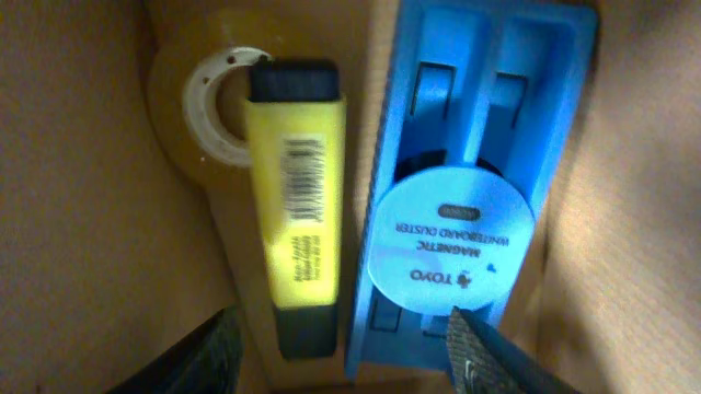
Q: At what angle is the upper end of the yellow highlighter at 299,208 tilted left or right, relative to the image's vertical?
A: 2 degrees left
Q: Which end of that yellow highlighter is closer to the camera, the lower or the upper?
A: the upper end
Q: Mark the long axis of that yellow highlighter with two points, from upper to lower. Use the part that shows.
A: 294,60 and 305,358
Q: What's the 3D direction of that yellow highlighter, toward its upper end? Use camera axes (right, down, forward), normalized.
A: (0.05, -0.84, -0.54)
